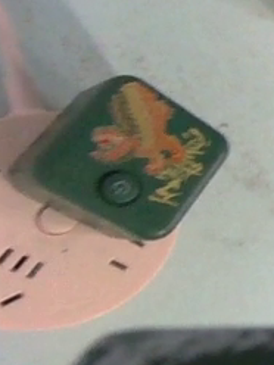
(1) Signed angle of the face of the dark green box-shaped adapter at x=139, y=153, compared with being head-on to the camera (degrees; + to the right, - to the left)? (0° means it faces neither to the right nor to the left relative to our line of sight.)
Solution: 15
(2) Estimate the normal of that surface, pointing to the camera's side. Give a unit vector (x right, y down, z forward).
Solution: x=0.25, y=-0.02, z=-0.97
